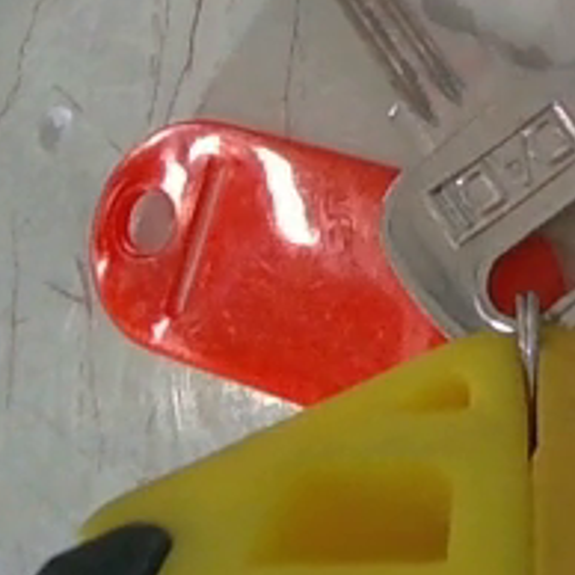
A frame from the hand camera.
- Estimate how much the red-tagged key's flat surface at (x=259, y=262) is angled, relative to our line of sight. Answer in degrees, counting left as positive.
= 32
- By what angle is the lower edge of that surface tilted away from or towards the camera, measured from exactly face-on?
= Towards the camera by 7°
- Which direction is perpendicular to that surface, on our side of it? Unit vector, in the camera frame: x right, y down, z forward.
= x=-0.51, y=-0.09, z=-0.85
